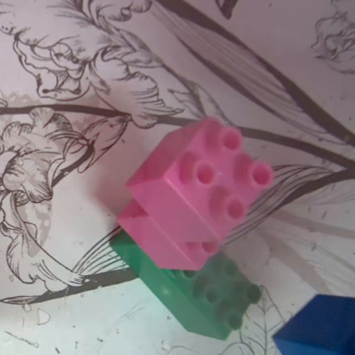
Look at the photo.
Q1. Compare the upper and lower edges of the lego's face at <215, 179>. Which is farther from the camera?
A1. the upper edge

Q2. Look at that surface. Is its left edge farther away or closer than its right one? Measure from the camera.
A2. closer

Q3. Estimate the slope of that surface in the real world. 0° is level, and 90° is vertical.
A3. 6°

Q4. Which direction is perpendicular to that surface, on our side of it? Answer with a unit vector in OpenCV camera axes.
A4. [0.64, -0.14, -0.76]

